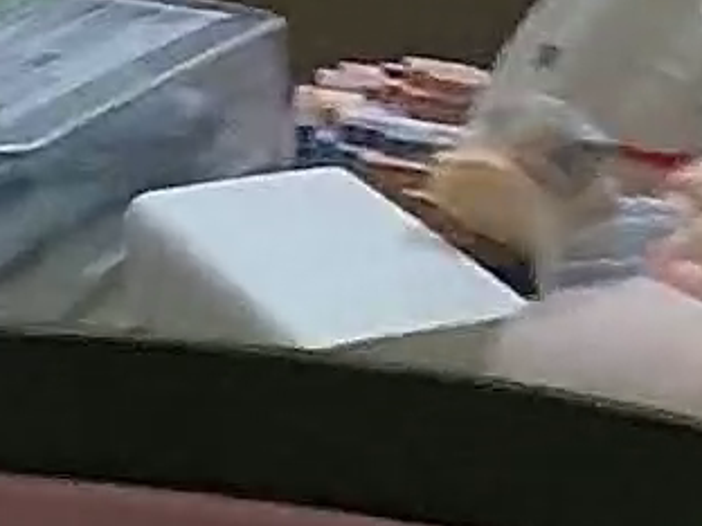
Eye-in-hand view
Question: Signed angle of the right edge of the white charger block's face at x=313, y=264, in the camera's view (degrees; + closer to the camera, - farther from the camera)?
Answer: -6

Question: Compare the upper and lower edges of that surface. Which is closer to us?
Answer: the lower edge

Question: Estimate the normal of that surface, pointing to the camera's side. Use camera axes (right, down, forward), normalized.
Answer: x=0.07, y=-0.88, z=-0.46

